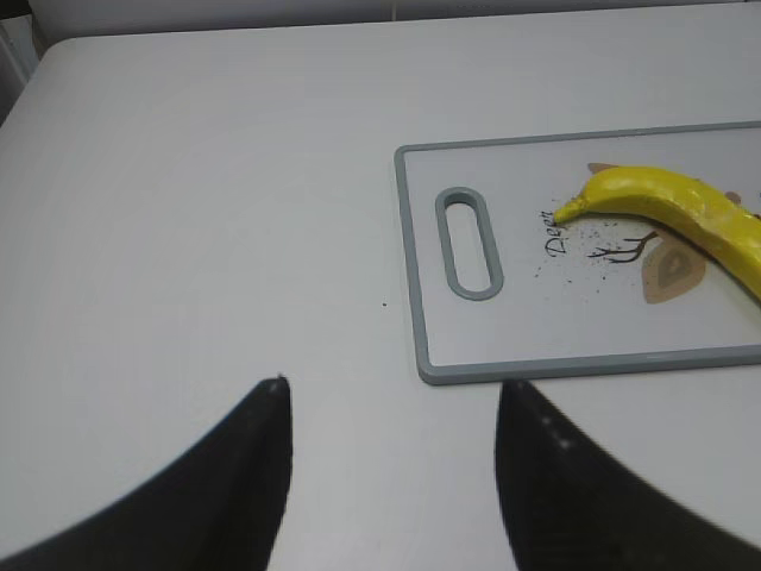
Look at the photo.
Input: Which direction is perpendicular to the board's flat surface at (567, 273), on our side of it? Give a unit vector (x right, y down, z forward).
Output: x=-0.04, y=-0.60, z=-0.80
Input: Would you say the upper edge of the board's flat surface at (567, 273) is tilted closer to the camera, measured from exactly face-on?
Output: No
